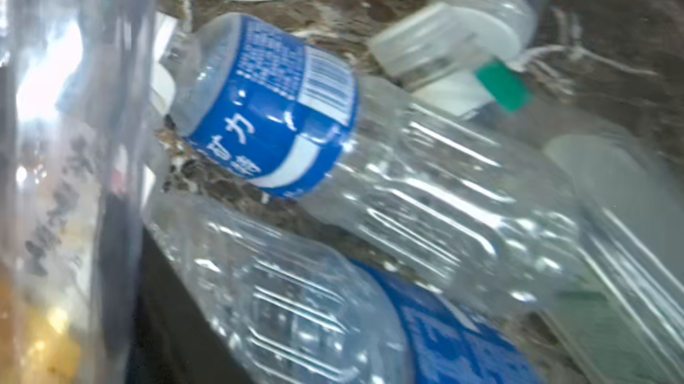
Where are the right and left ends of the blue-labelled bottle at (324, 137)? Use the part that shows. (574, 279) and (168, 48)
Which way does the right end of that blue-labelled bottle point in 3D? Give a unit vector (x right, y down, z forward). (0.83, 0.44, 0.35)
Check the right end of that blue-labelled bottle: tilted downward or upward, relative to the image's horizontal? downward
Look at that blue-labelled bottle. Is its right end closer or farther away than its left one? farther away
